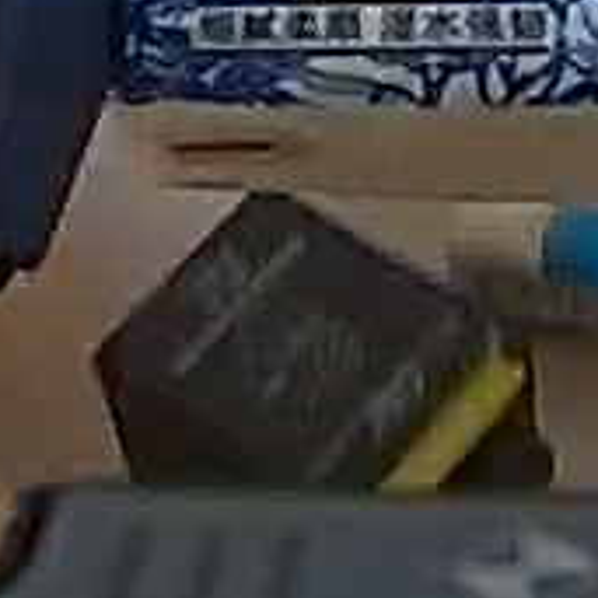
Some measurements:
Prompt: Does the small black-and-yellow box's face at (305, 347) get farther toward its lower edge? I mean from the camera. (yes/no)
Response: no

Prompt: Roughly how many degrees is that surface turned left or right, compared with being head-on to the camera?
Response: 7 degrees left

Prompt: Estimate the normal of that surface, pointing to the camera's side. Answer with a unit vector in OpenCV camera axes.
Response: [-0.11, -0.47, -0.88]

